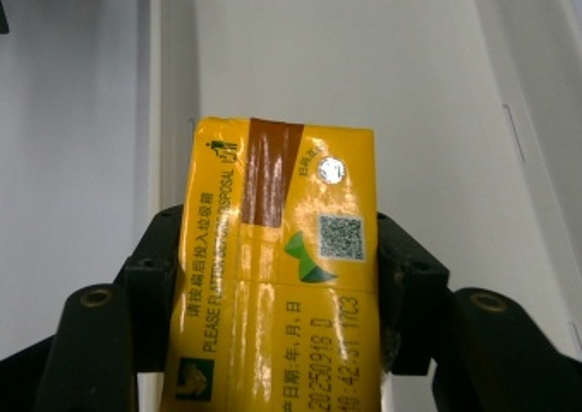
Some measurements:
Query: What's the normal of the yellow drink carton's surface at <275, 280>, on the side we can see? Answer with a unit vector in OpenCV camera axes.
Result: x=0.14, y=-0.31, z=-0.94
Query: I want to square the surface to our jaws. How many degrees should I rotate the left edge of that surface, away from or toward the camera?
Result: Turn it toward the camera by 1 degree
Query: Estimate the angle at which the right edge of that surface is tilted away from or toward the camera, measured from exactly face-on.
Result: Away from the camera by 6 degrees
